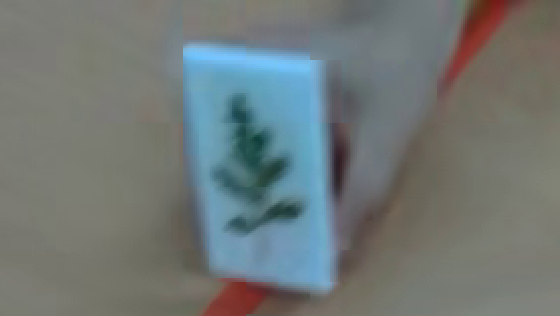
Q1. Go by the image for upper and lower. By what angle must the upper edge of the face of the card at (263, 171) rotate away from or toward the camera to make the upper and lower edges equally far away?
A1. turn it 22° away from the camera

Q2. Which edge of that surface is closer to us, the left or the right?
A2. right

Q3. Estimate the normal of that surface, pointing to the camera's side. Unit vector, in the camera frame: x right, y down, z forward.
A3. x=-0.37, y=0.33, z=-0.87

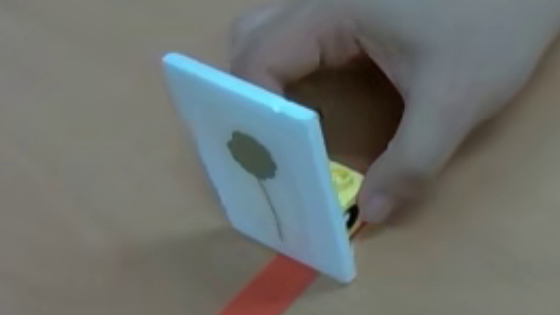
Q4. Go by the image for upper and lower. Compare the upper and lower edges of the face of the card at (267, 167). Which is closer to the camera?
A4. upper

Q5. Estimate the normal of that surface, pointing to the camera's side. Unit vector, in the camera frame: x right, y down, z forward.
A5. x=-0.59, y=0.65, z=-0.47

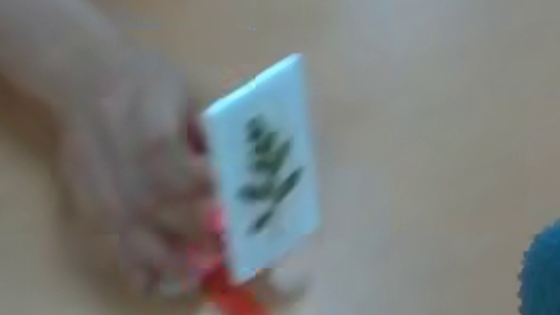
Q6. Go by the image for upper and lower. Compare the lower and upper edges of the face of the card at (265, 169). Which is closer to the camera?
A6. upper

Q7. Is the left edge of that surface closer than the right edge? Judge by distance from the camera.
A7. yes

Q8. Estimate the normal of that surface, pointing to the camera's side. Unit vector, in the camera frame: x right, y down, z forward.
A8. x=0.77, y=0.25, z=-0.58

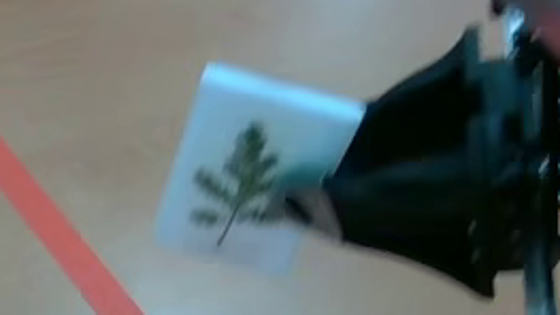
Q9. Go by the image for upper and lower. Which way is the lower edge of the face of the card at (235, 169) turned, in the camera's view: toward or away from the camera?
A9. away

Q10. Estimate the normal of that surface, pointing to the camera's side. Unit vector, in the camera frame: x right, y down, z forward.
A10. x=-0.04, y=0.56, z=-0.83

